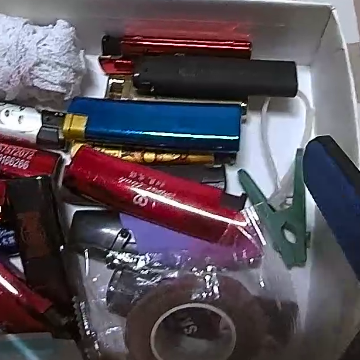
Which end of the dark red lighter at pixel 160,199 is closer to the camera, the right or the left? Right
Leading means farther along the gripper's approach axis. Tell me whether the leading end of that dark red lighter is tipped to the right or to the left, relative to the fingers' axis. Left
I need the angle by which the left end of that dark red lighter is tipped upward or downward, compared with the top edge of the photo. Up by 20°
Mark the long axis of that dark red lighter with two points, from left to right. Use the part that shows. 67,161 and 256,230
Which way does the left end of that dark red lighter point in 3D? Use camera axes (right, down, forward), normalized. [-0.93, -0.33, 0.15]
